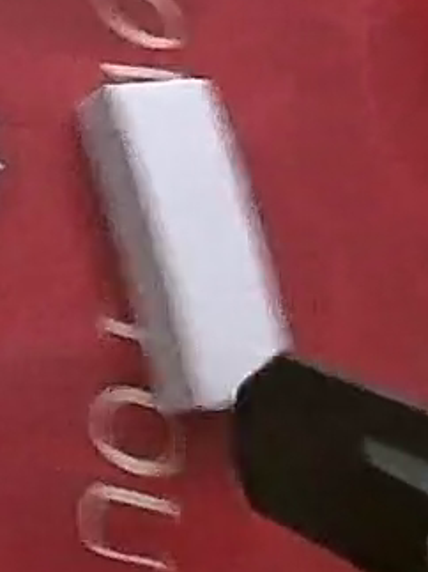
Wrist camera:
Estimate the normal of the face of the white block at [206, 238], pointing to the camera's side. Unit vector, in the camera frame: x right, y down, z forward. (0.64, -0.23, -0.73)
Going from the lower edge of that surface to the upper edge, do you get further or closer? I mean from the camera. Further.
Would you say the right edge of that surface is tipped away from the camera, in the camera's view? Yes.
